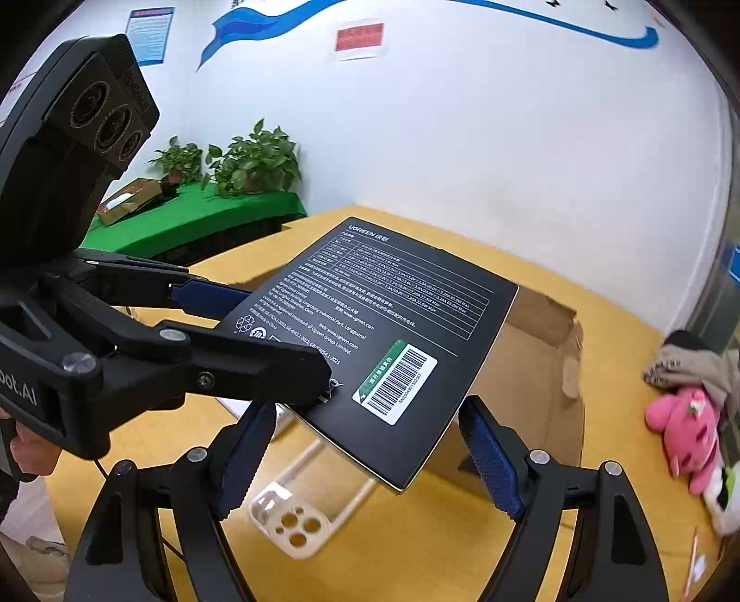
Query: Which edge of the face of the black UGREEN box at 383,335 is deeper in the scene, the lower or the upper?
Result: Upper
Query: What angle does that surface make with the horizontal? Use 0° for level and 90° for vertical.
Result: 21 degrees
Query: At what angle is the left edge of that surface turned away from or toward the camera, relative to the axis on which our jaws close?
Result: 5 degrees away
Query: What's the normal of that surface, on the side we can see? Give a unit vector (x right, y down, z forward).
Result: [-0.07, -0.63, -0.77]
